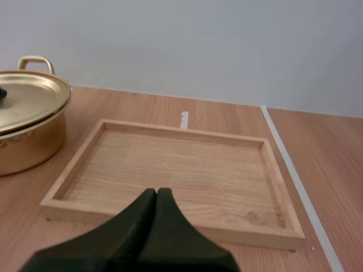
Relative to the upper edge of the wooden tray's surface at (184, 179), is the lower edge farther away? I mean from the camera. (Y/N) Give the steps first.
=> Normal (right, down, forward): (0.08, -0.79, -0.60)
Result: N
